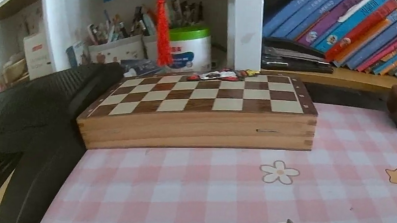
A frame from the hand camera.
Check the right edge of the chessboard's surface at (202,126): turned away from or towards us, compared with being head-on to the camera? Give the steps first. Normal (right, down, forward): x=-0.19, y=0.37, z=-0.91
Result: towards
